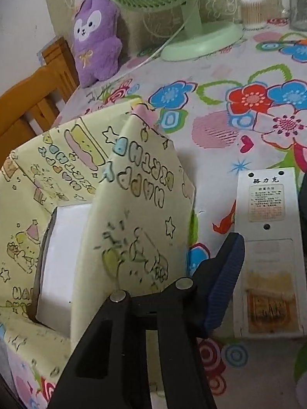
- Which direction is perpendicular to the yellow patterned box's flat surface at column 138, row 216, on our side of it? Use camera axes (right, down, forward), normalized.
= [0.84, -0.09, -0.53]
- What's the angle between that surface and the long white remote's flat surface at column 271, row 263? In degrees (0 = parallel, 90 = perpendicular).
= 89 degrees
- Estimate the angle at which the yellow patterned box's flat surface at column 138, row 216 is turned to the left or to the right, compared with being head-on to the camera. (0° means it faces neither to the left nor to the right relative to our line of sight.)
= 54 degrees to the right
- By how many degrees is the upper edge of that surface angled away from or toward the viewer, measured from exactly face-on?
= 7 degrees away from the viewer
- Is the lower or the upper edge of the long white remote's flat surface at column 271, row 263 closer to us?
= the lower edge
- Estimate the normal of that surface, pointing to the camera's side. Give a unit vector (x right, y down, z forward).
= [-0.47, -0.52, -0.71]
